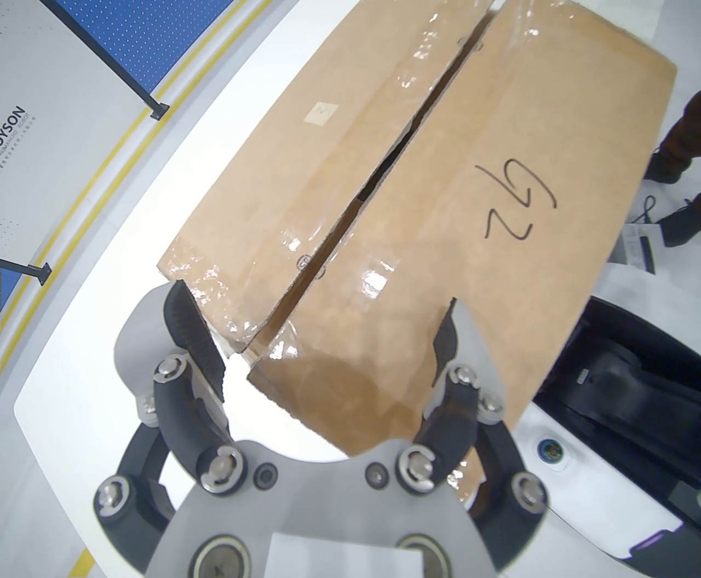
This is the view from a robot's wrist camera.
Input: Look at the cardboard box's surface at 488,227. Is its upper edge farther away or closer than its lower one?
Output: Farther away.
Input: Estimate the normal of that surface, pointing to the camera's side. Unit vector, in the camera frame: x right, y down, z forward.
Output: [-0.07, -0.17, -0.98]
